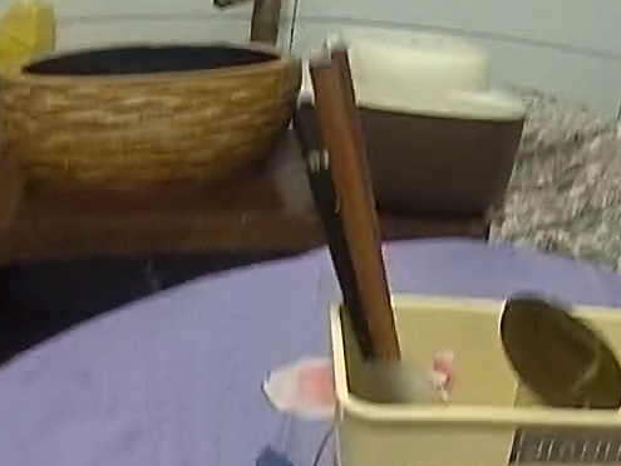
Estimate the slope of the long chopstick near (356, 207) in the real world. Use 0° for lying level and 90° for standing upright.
73°

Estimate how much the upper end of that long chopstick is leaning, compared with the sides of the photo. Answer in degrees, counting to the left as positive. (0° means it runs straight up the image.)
12

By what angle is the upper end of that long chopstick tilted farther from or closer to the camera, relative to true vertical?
1° closer to the camera

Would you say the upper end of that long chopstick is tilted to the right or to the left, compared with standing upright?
to the left

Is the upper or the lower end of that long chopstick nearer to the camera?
the upper end

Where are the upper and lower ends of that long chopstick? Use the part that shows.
(324, 50) and (390, 364)

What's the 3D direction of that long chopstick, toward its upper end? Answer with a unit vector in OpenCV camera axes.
(-0.23, -0.91, -0.34)

